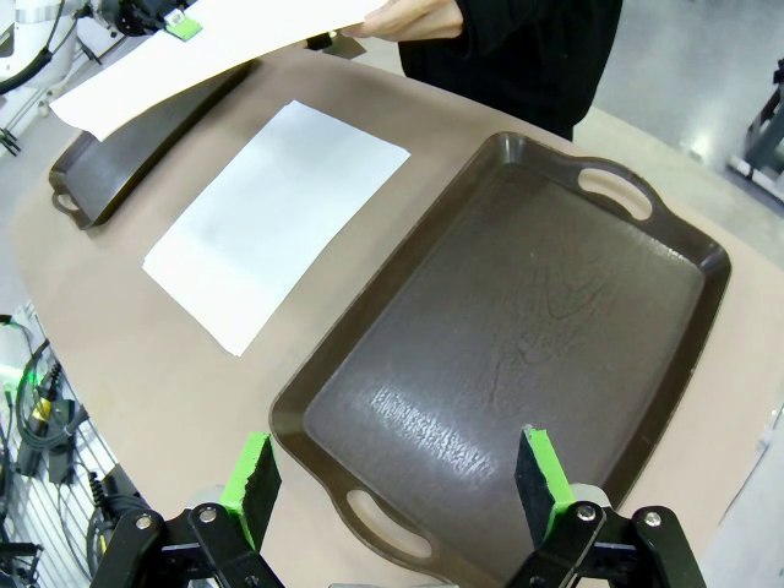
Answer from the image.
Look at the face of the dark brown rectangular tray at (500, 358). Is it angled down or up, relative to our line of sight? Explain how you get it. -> Normal (right, down, forward): [-0.19, -0.41, -0.89]
Result: Up.
